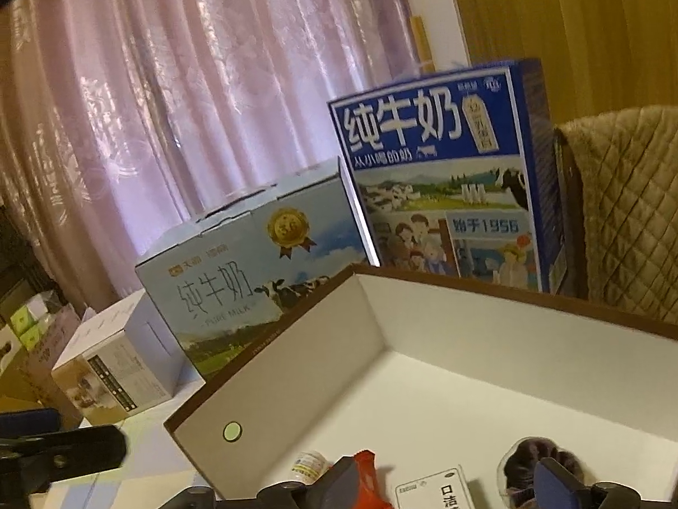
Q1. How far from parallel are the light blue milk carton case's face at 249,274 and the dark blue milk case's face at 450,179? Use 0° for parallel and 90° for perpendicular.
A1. 39 degrees

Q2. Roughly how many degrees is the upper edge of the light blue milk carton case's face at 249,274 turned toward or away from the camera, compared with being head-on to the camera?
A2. toward the camera by 26 degrees

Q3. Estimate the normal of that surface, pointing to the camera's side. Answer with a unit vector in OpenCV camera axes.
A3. (0.01, 0.39, -0.92)

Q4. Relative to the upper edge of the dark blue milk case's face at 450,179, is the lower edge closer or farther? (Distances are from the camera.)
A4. farther

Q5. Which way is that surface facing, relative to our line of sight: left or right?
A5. left

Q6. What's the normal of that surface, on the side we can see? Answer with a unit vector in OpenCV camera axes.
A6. (-0.59, 0.49, -0.64)

